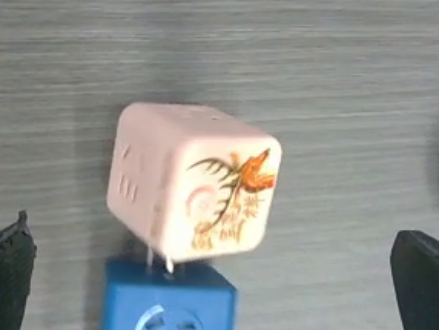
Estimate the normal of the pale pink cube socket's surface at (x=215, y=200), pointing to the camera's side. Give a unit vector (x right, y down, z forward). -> x=0.38, y=0.25, z=-0.89
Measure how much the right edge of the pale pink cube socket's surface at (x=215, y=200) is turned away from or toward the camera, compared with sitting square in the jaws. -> Away from the camera by 23 deg
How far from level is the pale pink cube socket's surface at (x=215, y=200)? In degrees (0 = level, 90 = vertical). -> 18 deg
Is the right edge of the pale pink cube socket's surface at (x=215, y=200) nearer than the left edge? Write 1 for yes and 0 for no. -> 0
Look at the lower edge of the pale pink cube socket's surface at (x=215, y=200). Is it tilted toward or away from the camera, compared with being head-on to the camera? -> Away from the camera
